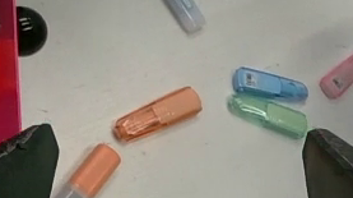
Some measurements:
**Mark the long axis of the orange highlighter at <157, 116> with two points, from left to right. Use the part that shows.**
<115, 135> and <199, 96>

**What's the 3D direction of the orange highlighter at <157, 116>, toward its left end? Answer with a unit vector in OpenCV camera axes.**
(-0.81, 0.37, -0.46)

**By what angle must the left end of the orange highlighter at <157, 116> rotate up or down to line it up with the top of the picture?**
turn it 25 deg up

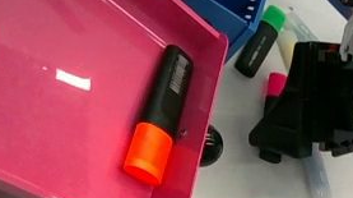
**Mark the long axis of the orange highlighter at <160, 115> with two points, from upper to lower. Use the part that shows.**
<181, 48> and <139, 181>

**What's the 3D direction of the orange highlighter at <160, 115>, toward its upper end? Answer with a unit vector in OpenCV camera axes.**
(0.24, -0.75, 0.61)

